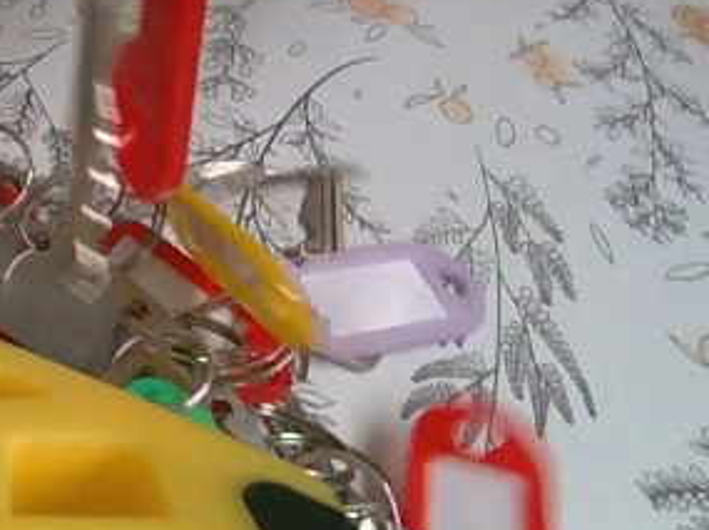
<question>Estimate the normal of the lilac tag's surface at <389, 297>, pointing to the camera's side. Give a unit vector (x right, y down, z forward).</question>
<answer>[0.39, -0.58, -0.71]</answer>
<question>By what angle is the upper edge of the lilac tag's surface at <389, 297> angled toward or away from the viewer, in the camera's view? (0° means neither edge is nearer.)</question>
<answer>38 degrees away</answer>
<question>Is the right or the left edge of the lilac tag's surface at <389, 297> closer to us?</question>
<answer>left</answer>
